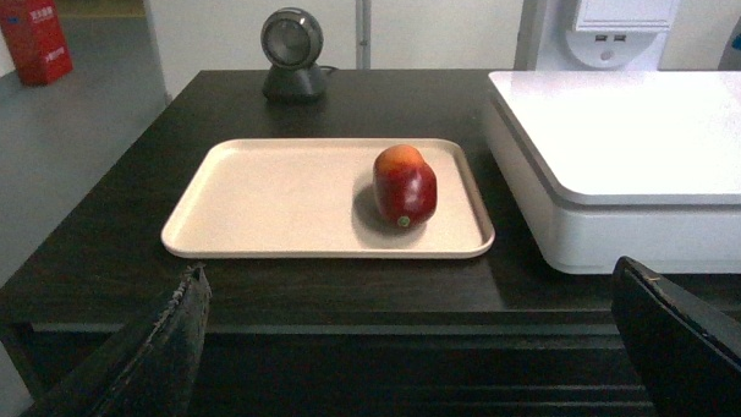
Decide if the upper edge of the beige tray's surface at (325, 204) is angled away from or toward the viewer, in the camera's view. away
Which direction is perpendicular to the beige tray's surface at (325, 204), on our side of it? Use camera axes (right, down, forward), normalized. (-0.01, -0.83, -0.55)
